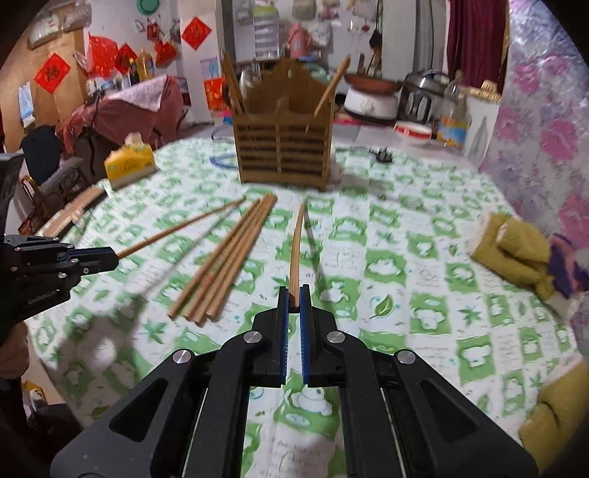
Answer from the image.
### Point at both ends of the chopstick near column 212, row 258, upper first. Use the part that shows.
column 260, row 200 and column 168, row 317

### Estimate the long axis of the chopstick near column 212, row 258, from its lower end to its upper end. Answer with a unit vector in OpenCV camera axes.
(0.31, -0.61, 0.73)

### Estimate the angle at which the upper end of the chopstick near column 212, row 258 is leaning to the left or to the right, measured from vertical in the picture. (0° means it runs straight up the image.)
38 deg right

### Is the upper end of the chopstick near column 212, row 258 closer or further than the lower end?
further

